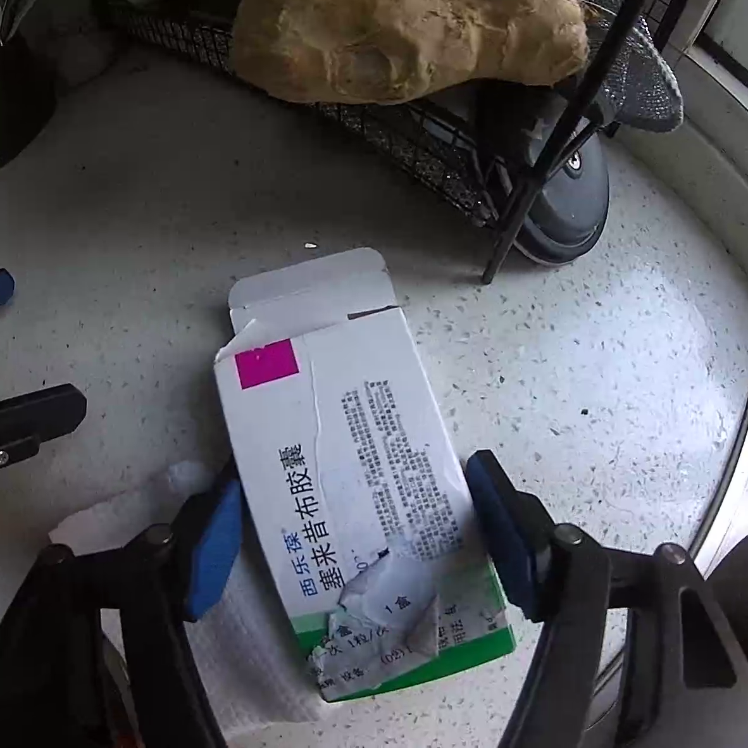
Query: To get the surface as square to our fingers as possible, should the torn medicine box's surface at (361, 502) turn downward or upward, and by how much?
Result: turn it 31 degrees downward
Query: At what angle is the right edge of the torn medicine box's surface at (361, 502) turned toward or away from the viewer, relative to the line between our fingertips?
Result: 0 degrees
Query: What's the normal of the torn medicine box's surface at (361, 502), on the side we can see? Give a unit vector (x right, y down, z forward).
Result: (0.02, -0.24, -0.97)
